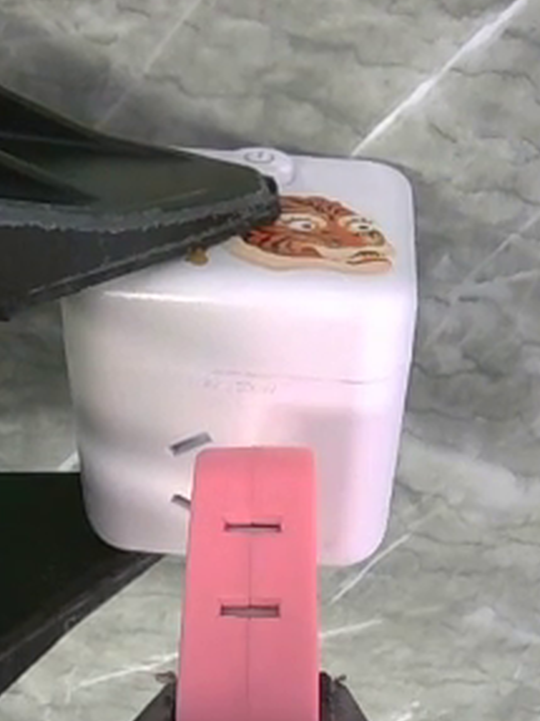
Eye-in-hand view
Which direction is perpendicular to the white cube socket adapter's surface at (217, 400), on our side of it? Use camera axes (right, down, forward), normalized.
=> x=-0.10, y=0.50, z=-0.86
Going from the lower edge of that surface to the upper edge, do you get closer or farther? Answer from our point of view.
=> closer
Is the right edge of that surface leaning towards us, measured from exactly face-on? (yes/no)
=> yes
